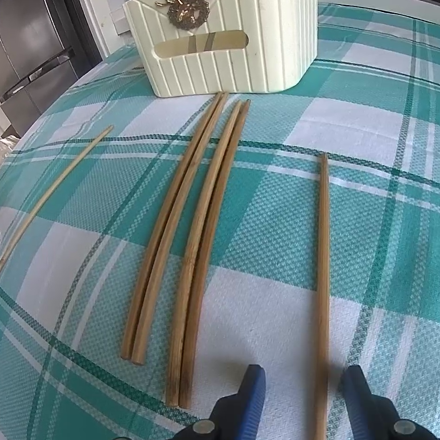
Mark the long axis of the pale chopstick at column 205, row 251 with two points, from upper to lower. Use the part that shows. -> column 248, row 100 and column 183, row 407
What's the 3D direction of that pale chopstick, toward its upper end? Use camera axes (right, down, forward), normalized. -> [0.17, -0.82, 0.55]
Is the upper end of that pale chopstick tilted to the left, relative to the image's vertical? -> no
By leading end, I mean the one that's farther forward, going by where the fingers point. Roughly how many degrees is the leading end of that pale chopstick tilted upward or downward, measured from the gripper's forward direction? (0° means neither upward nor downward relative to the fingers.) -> 55° up
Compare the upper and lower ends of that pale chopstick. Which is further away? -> upper
